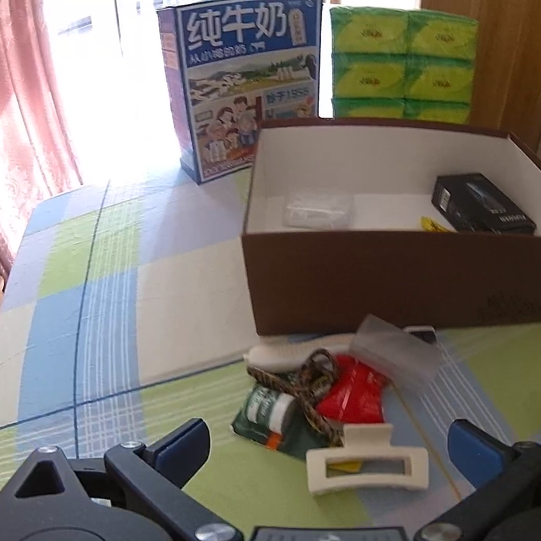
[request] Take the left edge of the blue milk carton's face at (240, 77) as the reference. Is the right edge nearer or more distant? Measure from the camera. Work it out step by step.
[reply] Normal (right, down, forward): x=0.50, y=0.56, z=-0.66
Result: More distant.
